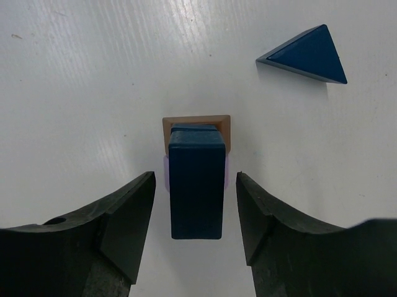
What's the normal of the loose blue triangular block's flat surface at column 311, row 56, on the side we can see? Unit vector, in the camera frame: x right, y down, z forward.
[-0.03, 0.34, -0.94]
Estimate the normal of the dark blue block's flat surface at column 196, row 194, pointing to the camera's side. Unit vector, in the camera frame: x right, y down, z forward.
[0.00, 0.34, -0.94]
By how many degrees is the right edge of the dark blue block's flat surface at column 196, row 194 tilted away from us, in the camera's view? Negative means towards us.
0
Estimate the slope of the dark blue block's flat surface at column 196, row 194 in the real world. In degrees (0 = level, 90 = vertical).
1 degree
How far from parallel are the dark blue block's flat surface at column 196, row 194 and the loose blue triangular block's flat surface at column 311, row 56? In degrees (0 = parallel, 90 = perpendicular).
2 degrees
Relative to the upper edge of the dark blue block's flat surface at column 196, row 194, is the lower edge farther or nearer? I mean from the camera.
Farther
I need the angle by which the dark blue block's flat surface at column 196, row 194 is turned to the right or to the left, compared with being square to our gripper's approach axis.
2 degrees right
